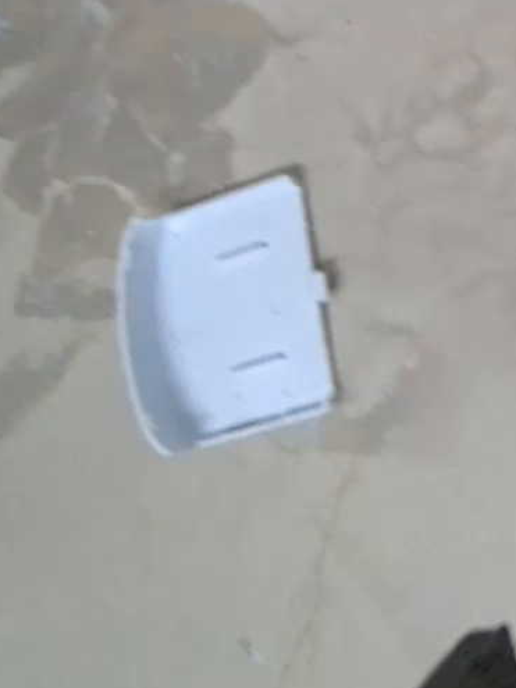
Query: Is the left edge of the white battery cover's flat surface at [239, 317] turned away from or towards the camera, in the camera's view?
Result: away
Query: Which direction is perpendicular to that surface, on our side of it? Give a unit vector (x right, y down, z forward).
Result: (-0.67, 0.05, -0.74)
